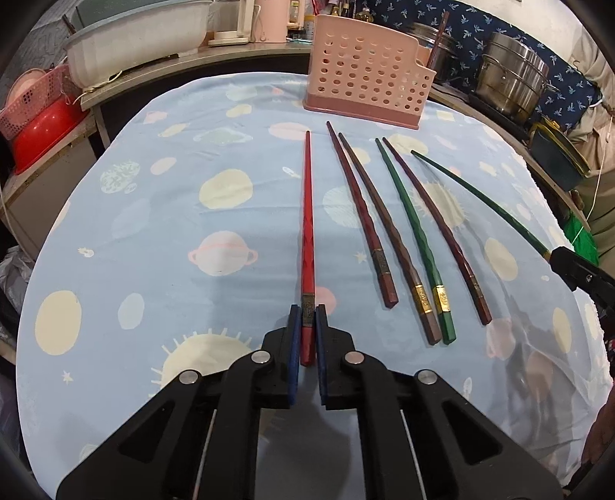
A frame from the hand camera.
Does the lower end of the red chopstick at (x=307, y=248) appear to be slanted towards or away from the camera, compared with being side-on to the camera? towards
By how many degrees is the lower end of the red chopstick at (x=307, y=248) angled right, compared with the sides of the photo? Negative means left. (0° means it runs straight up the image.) 0
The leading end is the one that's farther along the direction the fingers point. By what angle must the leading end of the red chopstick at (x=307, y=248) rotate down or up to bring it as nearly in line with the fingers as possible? turn it down by 37°
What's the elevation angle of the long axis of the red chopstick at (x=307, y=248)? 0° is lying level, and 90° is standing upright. 2°
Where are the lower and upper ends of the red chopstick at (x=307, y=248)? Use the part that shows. (x=307, y=365) and (x=307, y=130)
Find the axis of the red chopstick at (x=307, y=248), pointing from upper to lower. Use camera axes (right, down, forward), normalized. [0.00, 0.80, -0.60]
